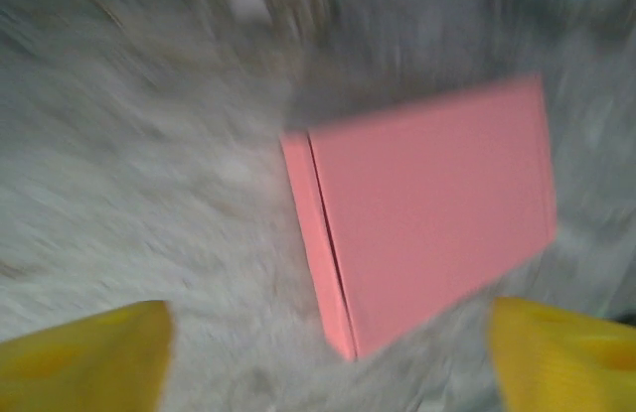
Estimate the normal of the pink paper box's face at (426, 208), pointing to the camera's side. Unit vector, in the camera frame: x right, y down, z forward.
x=0.48, y=0.13, z=-0.87

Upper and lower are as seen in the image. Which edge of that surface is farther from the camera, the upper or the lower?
lower

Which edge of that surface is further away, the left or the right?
right

